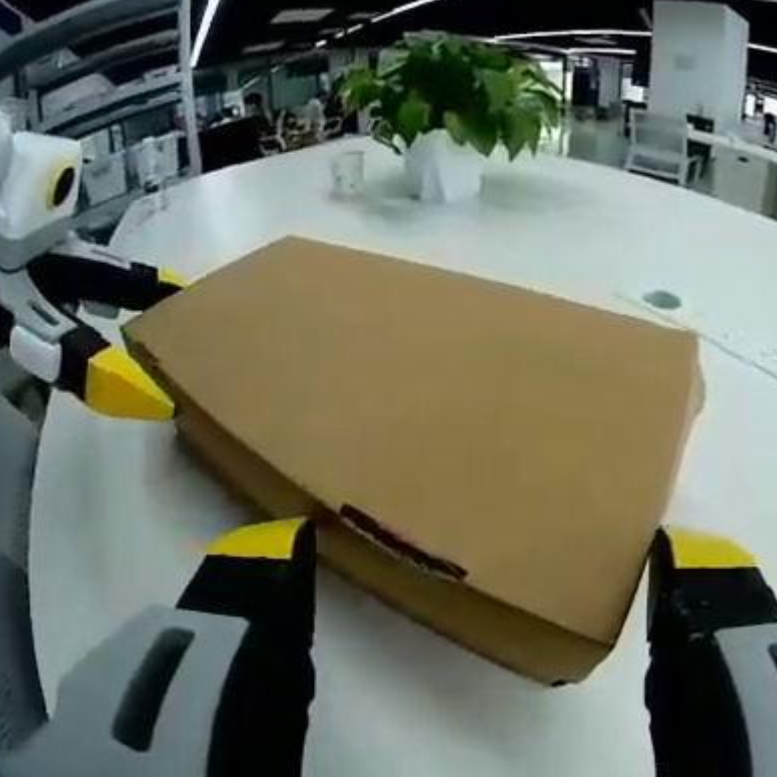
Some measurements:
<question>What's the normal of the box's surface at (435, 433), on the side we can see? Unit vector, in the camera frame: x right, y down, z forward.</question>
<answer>(-0.13, -0.76, -0.63)</answer>
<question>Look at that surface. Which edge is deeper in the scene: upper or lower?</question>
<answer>Upper</answer>
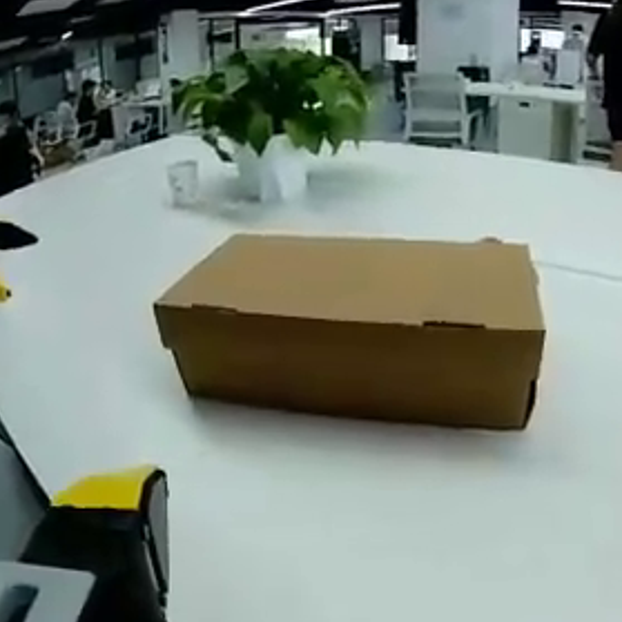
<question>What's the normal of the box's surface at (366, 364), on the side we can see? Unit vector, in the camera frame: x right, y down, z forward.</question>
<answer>(-0.32, 0.54, -0.78)</answer>
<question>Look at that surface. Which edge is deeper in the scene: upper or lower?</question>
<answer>Lower</answer>
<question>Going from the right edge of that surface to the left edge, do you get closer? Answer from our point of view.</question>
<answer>Nope</answer>
